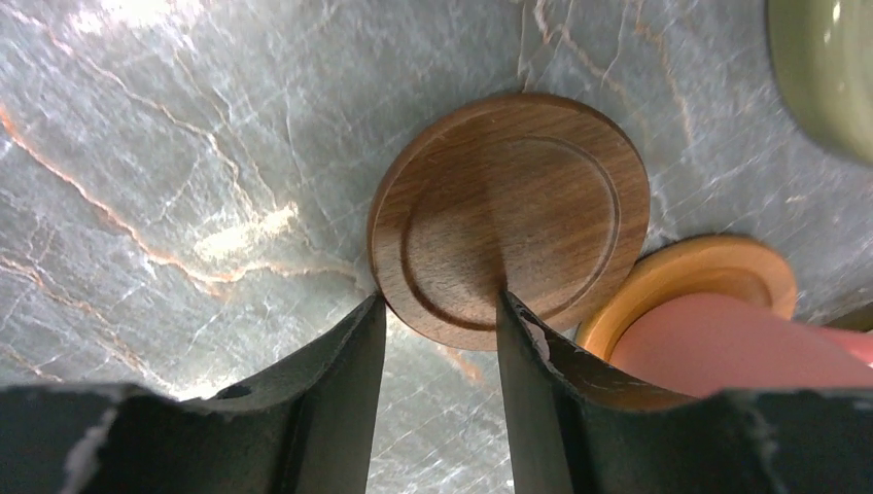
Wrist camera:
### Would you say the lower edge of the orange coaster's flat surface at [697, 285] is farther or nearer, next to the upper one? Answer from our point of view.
farther

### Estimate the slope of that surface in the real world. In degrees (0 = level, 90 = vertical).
2°

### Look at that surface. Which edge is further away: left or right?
right

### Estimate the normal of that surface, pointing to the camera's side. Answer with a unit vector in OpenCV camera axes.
[0.12, 0.49, -0.86]

